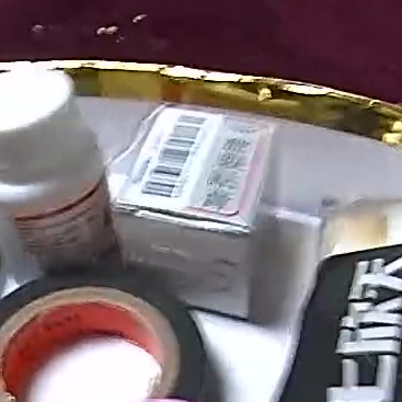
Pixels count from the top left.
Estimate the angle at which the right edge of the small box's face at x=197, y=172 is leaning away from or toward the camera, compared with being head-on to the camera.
Away from the camera by 4 degrees

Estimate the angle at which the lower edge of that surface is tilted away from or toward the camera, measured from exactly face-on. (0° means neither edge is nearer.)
Toward the camera by 50 degrees

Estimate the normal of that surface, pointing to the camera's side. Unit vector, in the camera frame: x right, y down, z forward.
x=0.06, y=-0.74, z=-0.67

